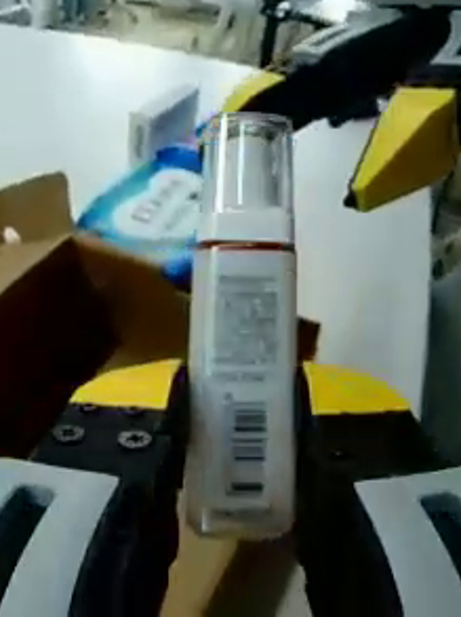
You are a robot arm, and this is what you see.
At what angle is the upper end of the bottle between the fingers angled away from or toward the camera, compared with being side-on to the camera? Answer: 5 deg away from the camera
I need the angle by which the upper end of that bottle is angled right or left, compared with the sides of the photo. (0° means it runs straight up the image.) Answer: 2 deg right
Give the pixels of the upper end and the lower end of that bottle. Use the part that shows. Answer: (248, 112) and (235, 539)
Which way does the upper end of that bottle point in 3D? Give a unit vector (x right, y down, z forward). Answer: (0.04, -0.99, 0.11)
